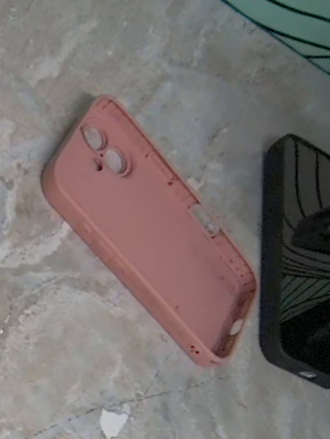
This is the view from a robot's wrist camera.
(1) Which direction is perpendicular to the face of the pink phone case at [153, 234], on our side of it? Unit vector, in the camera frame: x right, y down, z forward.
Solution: [0.75, -0.42, -0.50]
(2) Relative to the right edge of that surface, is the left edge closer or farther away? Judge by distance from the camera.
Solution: Closer.
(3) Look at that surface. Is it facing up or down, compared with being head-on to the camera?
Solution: Up.
